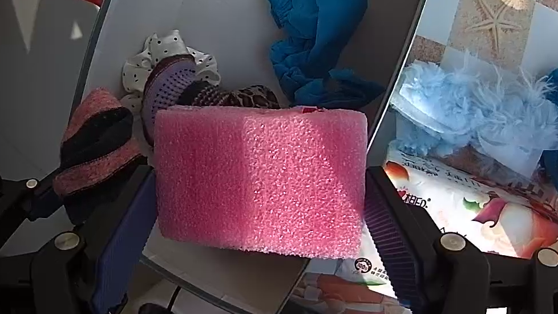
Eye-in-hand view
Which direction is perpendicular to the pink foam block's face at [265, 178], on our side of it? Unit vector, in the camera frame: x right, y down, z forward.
[-0.13, 0.20, -0.97]
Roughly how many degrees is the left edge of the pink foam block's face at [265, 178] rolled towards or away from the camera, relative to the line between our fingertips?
11° away from the camera
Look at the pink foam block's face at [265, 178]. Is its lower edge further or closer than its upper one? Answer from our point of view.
further
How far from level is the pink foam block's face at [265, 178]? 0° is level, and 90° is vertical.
10°
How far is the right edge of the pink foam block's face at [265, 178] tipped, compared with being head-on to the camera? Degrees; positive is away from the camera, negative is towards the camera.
-10
